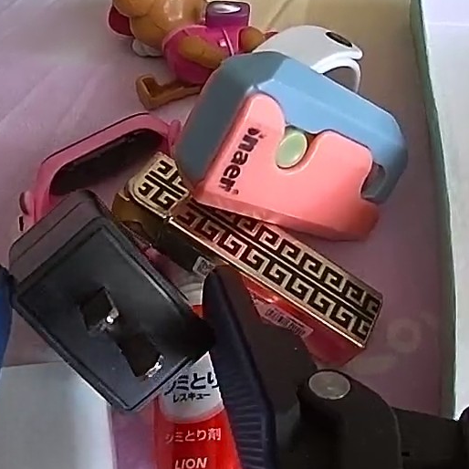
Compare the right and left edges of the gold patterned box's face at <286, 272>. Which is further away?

The right edge

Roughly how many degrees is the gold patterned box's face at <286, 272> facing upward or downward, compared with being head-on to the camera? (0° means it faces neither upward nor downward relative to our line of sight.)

30° upward

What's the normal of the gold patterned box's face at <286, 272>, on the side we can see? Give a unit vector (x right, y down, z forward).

[0.32, -0.52, -0.79]

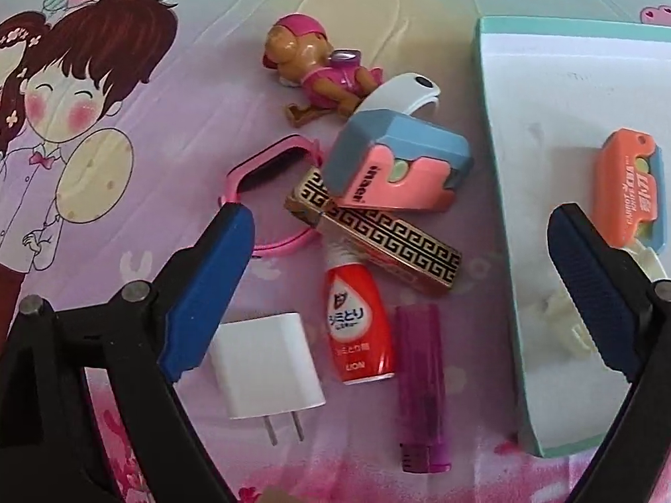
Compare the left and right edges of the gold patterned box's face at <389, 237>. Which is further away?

The right edge

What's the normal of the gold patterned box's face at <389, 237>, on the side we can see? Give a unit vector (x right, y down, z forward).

[0.25, -0.37, -0.90]

